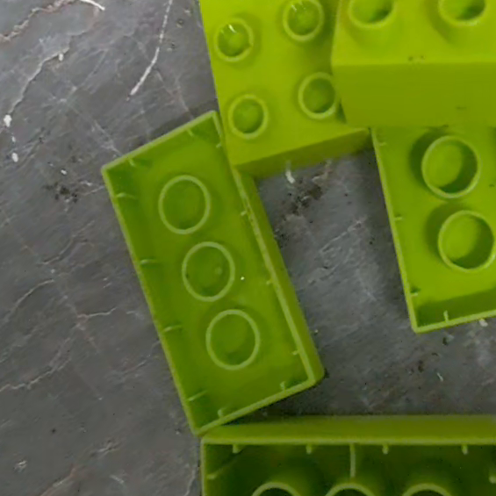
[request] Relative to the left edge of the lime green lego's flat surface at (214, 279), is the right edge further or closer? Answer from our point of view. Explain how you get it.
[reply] Normal (right, down, forward): x=-0.37, y=-0.03, z=-0.93
Result: closer
